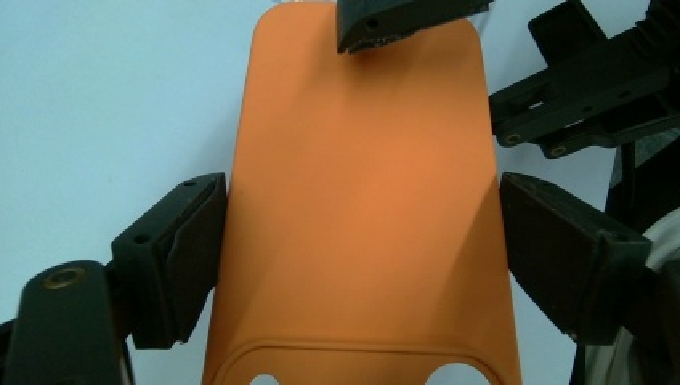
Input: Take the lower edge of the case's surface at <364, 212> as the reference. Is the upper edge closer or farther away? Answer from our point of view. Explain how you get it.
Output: Normal (right, down, forward): (0.01, -0.32, -0.95)
Result: farther away
